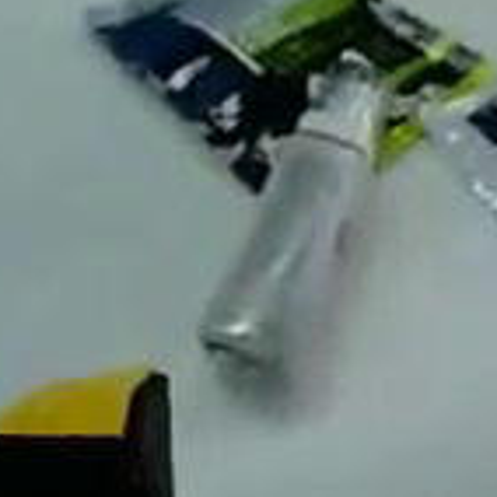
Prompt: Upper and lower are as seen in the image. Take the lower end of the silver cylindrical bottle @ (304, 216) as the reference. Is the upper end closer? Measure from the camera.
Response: Nope.

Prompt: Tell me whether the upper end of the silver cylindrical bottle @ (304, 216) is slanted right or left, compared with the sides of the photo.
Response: Right.

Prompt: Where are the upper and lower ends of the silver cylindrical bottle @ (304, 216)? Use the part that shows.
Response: (371, 62) and (242, 372)

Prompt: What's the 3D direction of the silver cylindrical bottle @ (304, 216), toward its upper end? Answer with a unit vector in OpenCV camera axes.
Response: [0.37, -0.78, 0.50]

